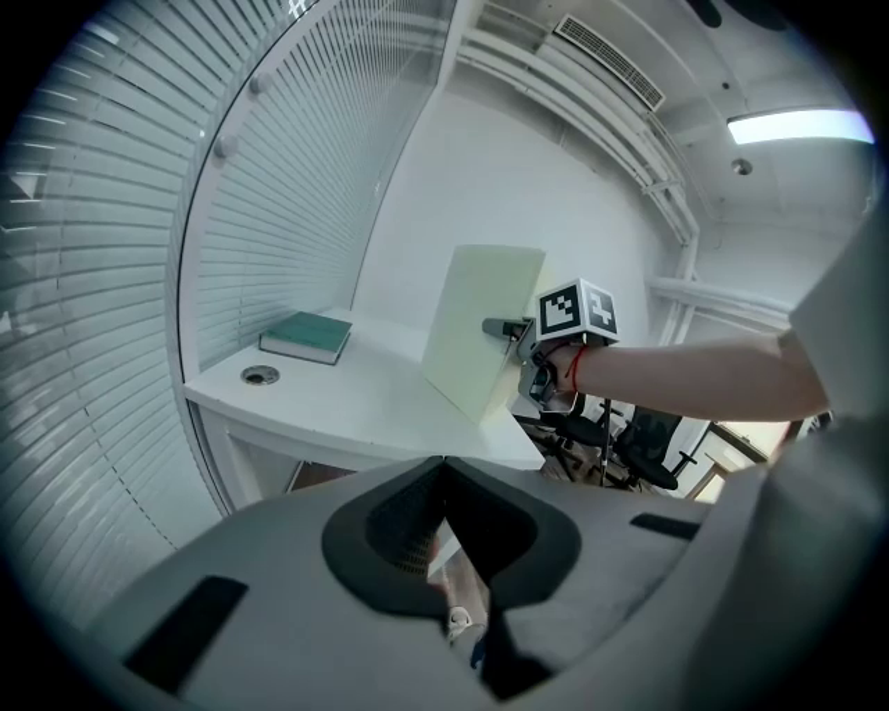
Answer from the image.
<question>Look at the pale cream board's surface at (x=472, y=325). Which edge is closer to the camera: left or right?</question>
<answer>Right</answer>
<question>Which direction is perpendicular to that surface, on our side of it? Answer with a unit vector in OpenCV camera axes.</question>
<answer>x=-0.77, y=-0.06, z=-0.64</answer>
